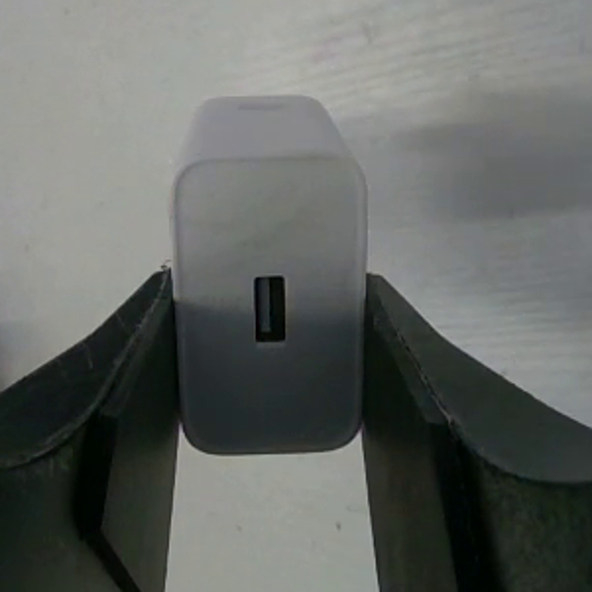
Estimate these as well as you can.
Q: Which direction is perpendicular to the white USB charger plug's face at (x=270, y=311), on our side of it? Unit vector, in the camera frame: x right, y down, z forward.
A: [0.06, 0.34, -0.94]
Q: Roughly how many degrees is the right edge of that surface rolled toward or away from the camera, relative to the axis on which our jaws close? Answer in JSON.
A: {"direction": "away", "degrees": 2}
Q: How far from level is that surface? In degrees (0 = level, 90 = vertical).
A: 40 degrees
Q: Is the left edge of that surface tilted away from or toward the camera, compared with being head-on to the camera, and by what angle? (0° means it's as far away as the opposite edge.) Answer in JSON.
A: {"direction": "toward", "degrees": 2}
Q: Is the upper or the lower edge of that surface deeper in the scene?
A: lower
